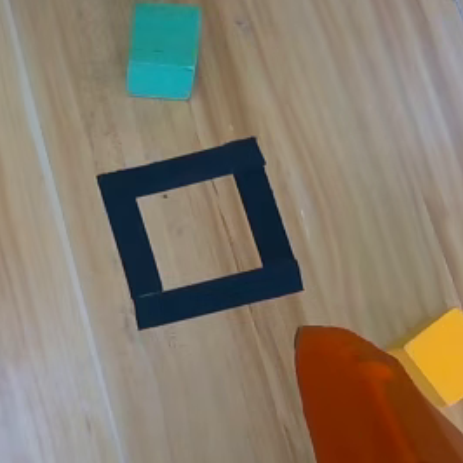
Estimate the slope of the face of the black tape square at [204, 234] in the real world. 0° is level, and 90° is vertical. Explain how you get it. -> Normal (right, down, forward): x=0.16, y=-0.30, z=-0.94
Up: x=0.16, y=-0.30, z=-0.94
Result: 0 degrees
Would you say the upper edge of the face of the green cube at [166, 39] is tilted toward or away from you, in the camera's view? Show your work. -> Normal (right, down, forward): x=0.18, y=-0.29, z=-0.94
Result: away
